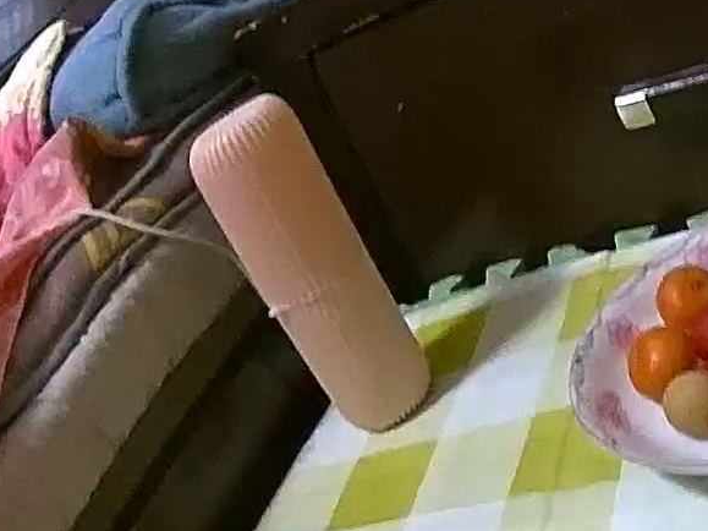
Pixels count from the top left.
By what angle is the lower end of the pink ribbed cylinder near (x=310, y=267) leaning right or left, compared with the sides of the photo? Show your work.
Ends: lower (x=406, y=416); upper (x=223, y=115)
Result: Right by 31°.
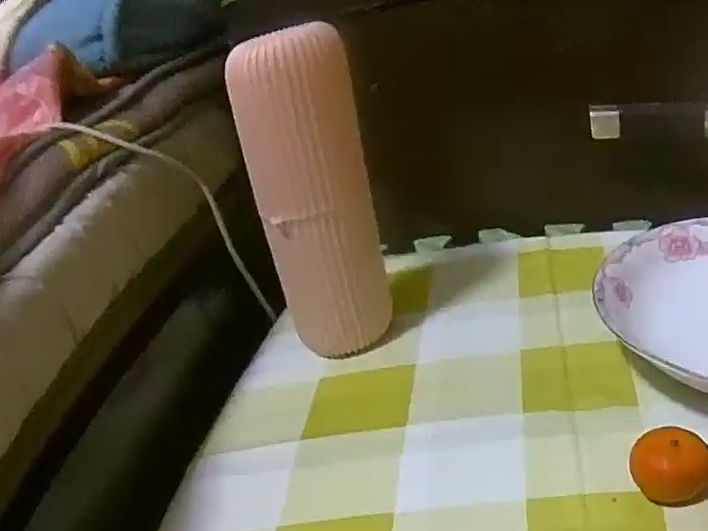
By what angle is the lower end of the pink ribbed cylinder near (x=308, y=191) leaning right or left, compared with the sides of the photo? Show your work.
Ends: lower (x=352, y=352); upper (x=273, y=32)
Result: Right by 14°.
